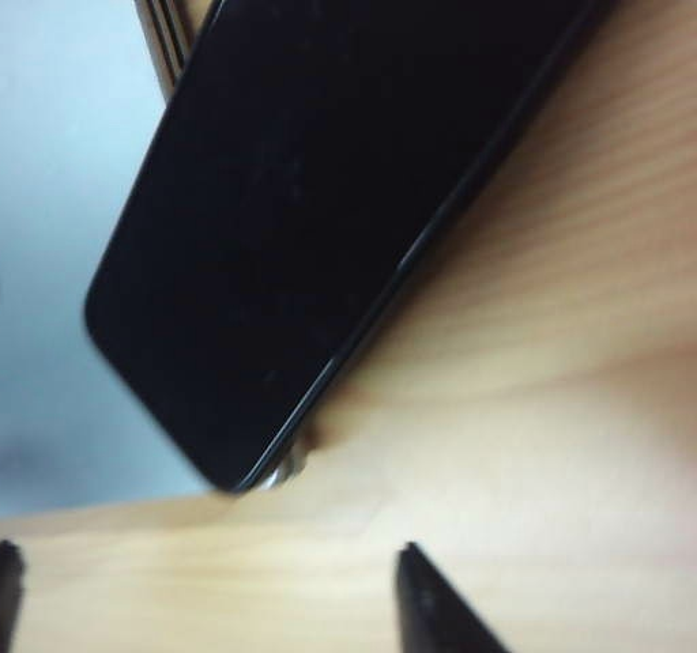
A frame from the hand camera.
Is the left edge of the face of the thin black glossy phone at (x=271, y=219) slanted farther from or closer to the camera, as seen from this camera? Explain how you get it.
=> Normal (right, down, forward): (-0.46, 0.11, -0.88)
Result: farther
